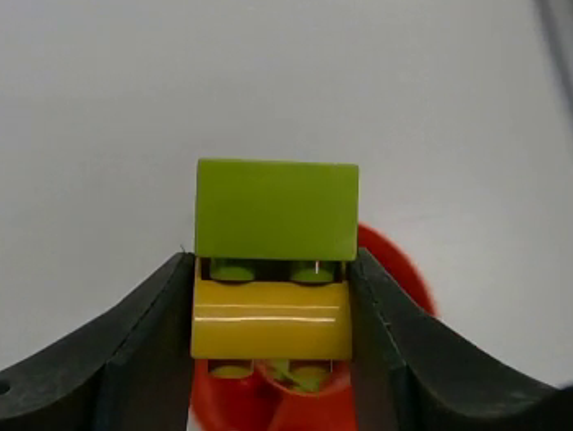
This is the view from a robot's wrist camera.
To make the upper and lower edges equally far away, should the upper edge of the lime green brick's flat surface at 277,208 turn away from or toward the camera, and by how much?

turn it 7° toward the camera

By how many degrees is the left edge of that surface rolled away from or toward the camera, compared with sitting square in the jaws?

2° toward

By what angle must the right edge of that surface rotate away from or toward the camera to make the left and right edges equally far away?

0°

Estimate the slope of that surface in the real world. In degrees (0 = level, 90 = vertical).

12°

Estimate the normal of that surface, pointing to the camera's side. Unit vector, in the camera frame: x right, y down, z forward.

(0.01, -0.12, -0.99)

